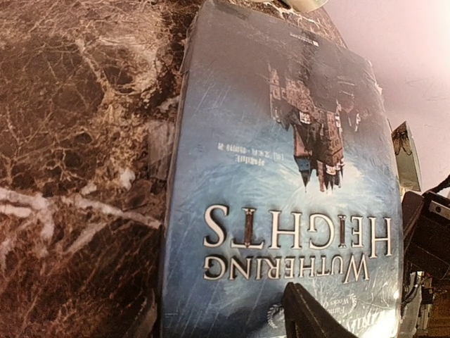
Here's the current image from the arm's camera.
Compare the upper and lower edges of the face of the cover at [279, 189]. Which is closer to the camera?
The lower edge.
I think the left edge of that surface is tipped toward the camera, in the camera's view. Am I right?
Yes.
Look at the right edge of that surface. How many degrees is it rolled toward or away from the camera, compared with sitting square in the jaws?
Away from the camera by 18°.
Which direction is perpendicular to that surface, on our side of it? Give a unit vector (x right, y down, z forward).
[0.30, -0.31, -0.90]
